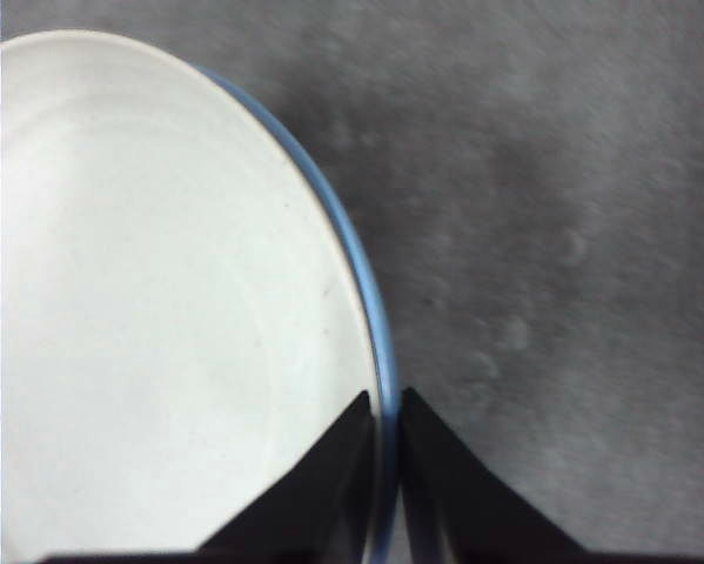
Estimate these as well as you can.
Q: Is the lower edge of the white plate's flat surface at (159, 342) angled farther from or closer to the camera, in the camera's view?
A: farther from the camera
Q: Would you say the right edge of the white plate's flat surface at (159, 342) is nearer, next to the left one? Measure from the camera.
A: yes
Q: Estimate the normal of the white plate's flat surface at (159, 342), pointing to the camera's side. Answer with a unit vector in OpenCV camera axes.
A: [-0.40, 0.08, -0.91]
